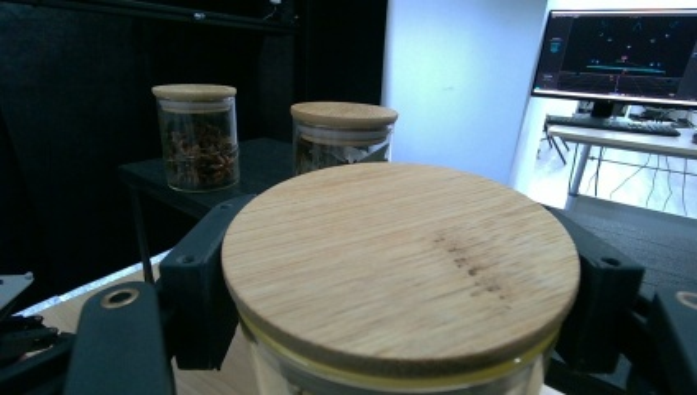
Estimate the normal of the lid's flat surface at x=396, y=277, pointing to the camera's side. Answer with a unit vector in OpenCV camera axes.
[0.00, -0.87, -0.49]
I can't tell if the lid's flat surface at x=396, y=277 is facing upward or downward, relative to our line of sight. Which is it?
Upward
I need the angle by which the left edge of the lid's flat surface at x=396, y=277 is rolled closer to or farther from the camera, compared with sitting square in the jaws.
Farther from the camera by 1°
